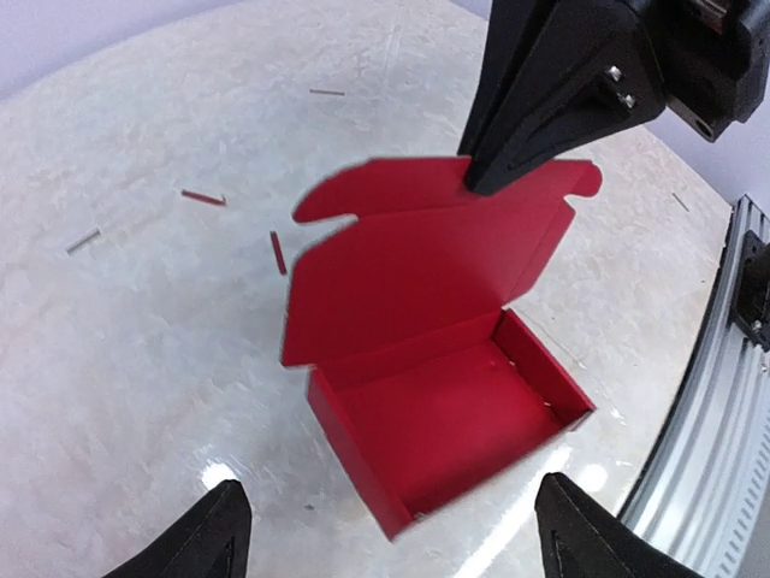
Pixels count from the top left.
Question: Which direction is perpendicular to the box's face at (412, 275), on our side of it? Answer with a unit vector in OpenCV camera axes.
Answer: [0.48, 0.67, -0.57]

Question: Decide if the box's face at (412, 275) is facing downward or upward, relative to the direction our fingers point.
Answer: down

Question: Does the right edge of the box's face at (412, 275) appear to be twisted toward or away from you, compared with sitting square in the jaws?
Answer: away

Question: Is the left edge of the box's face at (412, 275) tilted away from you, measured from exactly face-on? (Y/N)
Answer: N

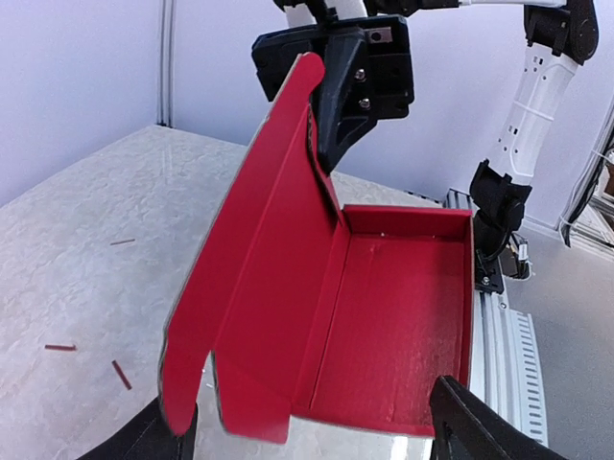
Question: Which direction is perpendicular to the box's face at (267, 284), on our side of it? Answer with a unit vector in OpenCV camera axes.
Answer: [0.93, 0.03, -0.37]

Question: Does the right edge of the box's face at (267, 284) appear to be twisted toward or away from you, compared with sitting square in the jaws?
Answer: away

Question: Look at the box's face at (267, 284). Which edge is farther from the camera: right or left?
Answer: right

